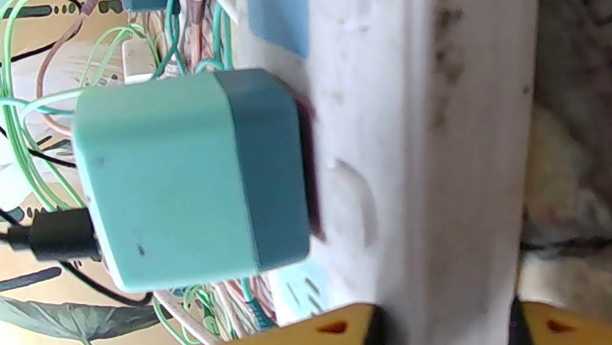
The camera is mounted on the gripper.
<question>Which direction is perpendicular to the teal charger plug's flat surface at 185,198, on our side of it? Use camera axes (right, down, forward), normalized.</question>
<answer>(0.25, 0.41, -0.87)</answer>
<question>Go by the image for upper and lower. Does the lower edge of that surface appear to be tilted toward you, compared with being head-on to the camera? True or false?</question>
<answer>False.</answer>
